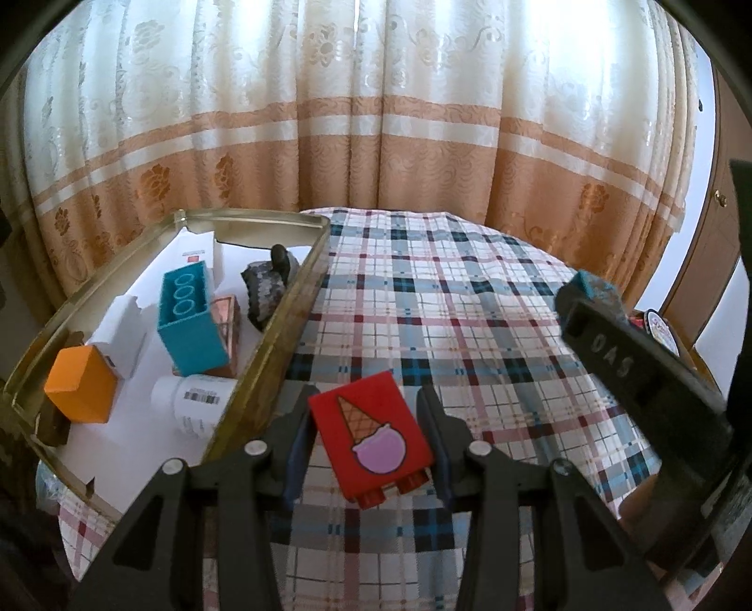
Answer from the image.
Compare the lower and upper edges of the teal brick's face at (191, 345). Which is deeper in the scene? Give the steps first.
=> Normal (right, down, forward): x=0.53, y=0.53, z=-0.66
Result: The lower edge.
